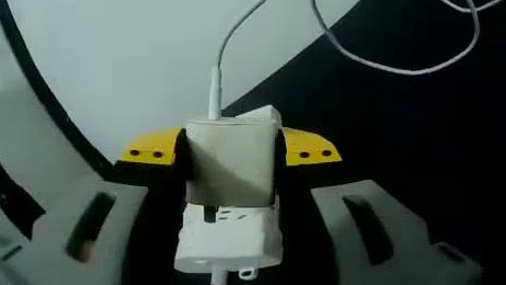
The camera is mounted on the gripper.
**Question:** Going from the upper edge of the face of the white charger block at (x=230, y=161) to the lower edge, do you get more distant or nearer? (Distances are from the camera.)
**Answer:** more distant

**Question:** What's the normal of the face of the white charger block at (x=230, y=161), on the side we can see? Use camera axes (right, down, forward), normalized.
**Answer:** (-0.04, 0.21, -0.98)

